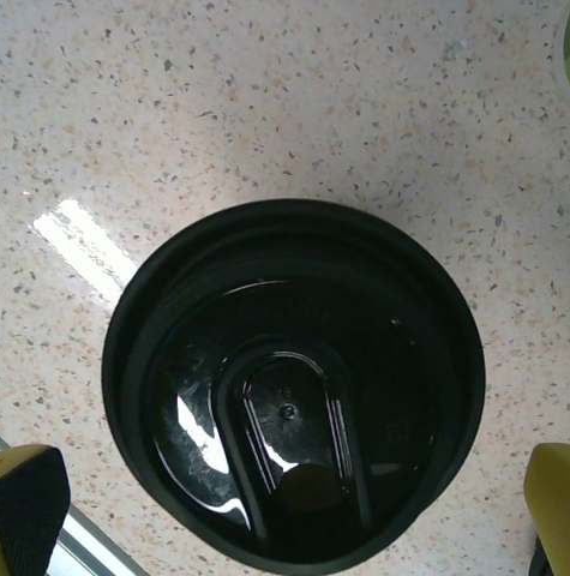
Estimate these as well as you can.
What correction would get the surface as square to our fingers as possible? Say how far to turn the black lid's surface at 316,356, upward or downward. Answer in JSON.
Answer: {"turn": "down", "degrees": 12}
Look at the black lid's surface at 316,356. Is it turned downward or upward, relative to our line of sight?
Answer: down
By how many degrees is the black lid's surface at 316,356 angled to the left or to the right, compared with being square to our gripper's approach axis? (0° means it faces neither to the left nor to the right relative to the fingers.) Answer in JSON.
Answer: {"direction": "left", "degrees": 2}
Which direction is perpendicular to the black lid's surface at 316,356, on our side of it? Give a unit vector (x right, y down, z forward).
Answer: [-0.05, 0.24, -0.97]
